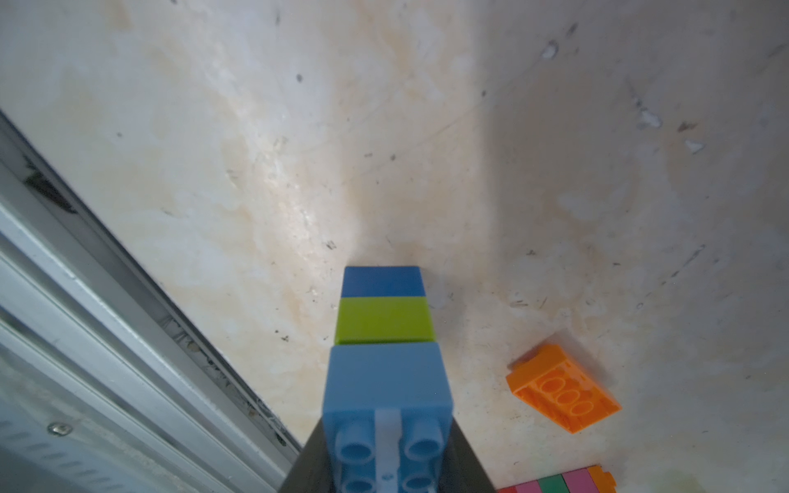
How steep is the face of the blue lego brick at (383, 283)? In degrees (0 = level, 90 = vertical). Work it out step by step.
Normal (right, down, forward): (0.02, -0.90, -0.44)
Up: (0.07, 0.50, -0.86)
Result: 86°
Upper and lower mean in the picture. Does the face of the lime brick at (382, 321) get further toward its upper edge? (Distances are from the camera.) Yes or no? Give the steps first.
Normal (right, down, forward): (0.02, -0.83, -0.56)
Result: yes
